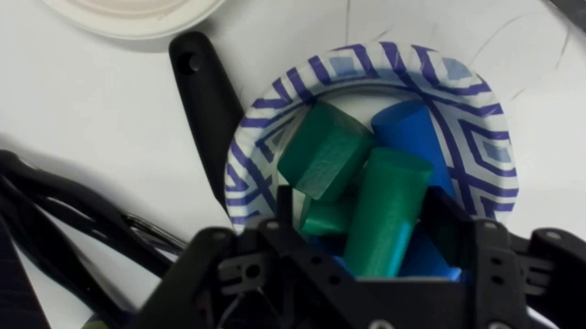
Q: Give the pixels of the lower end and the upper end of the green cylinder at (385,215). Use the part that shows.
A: (364,279) and (406,153)
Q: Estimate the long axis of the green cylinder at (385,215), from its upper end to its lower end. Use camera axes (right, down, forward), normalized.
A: (-0.22, 0.94, 0.27)
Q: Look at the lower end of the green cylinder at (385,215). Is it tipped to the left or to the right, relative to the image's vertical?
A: to the left
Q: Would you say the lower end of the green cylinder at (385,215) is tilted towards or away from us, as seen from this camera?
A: away from us
